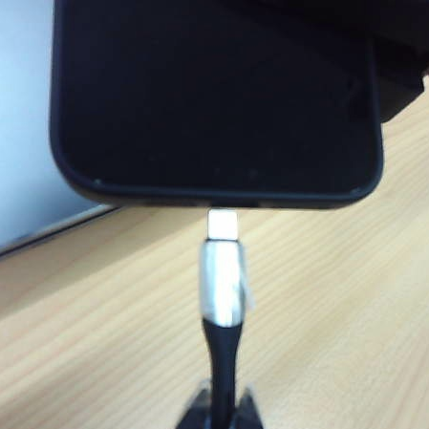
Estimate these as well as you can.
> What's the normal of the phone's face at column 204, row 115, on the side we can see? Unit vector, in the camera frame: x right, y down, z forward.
x=0.15, y=-0.24, z=-0.96
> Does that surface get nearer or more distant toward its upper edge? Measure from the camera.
More distant
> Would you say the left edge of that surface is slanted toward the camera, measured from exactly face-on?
Yep
